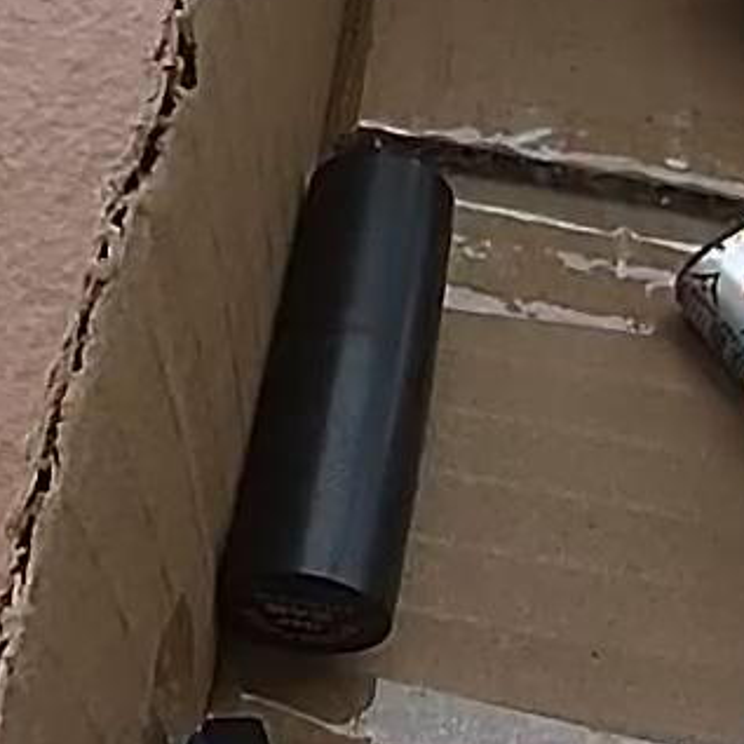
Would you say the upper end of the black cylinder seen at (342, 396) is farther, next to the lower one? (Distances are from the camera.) yes
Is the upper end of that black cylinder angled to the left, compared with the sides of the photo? no
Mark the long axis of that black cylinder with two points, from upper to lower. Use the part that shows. (382, 144) and (296, 646)
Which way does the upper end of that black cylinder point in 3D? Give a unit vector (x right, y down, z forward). (0.13, -0.83, 0.54)
